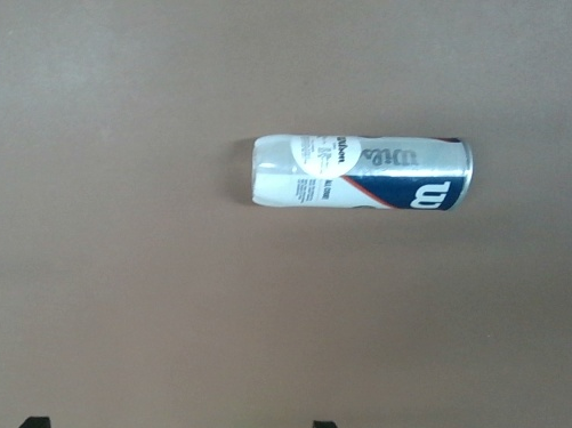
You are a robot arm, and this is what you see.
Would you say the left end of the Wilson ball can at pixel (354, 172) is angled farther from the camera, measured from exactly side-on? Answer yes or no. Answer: no
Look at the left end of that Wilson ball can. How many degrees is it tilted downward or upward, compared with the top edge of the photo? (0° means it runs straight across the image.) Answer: 3 degrees up
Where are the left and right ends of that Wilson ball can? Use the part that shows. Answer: (251, 168) and (471, 178)
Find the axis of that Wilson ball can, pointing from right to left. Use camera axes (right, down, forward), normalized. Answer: (-0.99, -0.06, -0.12)
